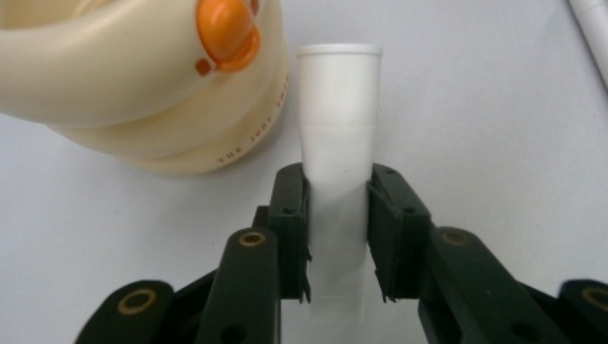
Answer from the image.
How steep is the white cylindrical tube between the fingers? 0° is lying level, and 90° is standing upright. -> 27°
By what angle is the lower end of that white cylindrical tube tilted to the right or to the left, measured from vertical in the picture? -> left by 1°
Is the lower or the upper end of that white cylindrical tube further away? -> lower
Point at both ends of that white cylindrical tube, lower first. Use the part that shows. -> column 335, row 323 and column 341, row 45
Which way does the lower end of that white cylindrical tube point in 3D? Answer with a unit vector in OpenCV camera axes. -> [0.01, 0.97, 0.24]
